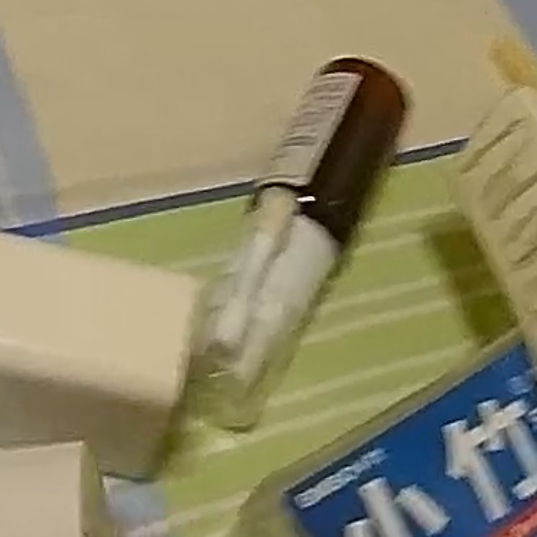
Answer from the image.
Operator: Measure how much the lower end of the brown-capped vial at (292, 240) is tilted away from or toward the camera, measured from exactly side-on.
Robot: 32 degrees toward.
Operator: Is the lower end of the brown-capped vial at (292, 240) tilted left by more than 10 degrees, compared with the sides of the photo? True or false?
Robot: True.
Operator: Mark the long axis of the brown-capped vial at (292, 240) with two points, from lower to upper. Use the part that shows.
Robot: (214, 421) and (365, 58)
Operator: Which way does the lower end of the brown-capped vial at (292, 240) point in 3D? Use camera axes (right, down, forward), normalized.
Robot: (-0.35, 0.80, -0.48)
